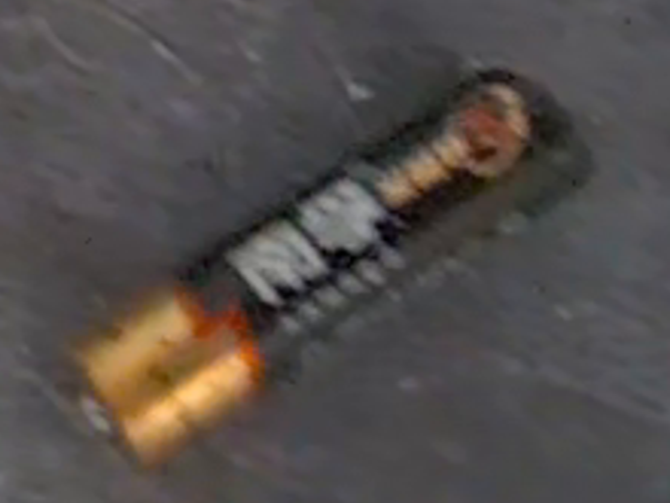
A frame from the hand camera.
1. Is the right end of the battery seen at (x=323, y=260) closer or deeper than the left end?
deeper
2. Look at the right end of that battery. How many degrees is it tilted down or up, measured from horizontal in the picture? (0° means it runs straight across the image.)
33° up
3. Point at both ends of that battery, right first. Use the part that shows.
(x=560, y=105) and (x=97, y=408)
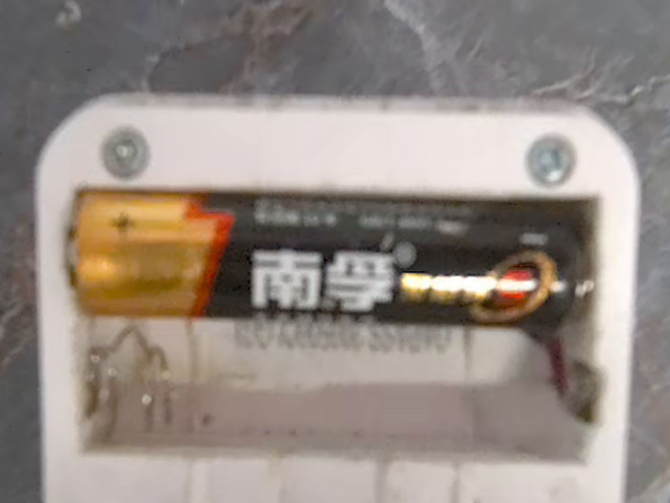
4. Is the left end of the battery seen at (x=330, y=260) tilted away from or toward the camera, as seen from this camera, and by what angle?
3° toward
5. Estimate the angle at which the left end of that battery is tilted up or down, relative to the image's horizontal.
3° up
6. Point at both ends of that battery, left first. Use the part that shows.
(x=71, y=249) and (x=591, y=272)
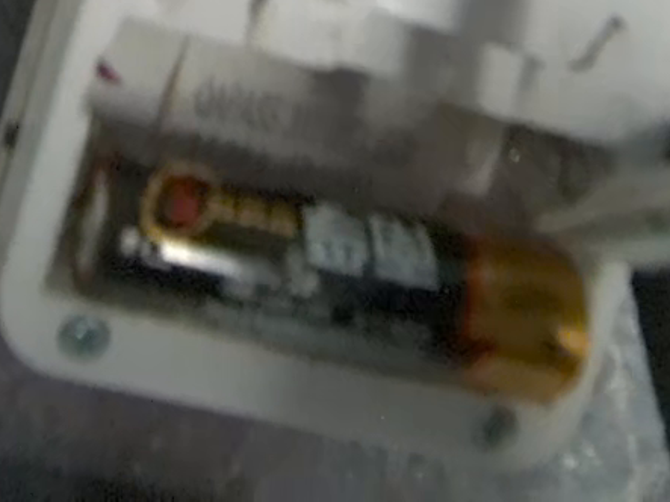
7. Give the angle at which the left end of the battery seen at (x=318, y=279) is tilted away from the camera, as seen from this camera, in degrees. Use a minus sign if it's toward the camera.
-19
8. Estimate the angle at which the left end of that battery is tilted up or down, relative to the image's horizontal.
15° up
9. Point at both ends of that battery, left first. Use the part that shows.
(x=75, y=215) and (x=591, y=350)
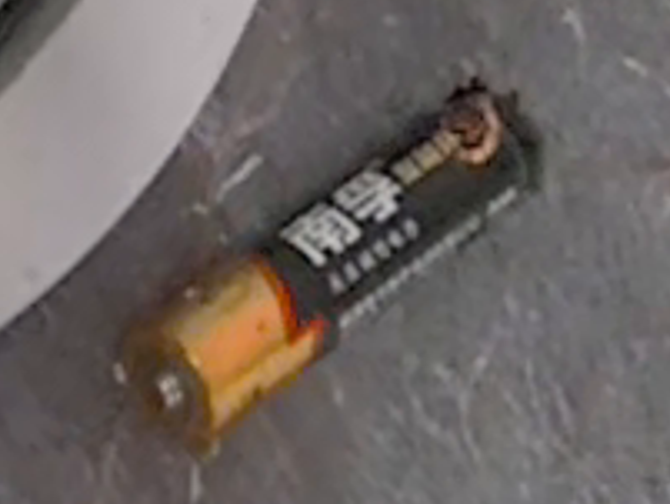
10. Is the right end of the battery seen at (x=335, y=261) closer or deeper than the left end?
deeper
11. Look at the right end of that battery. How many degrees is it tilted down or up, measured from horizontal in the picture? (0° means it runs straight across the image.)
37° up
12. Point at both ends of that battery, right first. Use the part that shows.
(x=524, y=116) and (x=148, y=404)
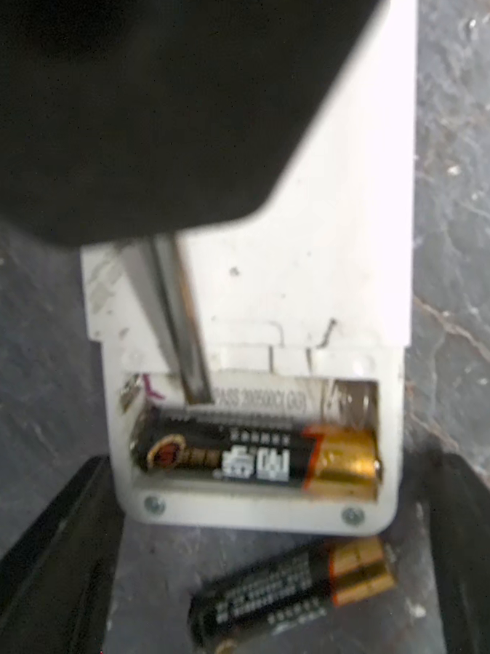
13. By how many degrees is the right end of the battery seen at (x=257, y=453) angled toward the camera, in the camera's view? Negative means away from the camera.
5
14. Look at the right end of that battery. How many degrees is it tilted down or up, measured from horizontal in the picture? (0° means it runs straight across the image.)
8° down
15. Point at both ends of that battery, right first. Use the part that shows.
(x=380, y=471) and (x=135, y=435)
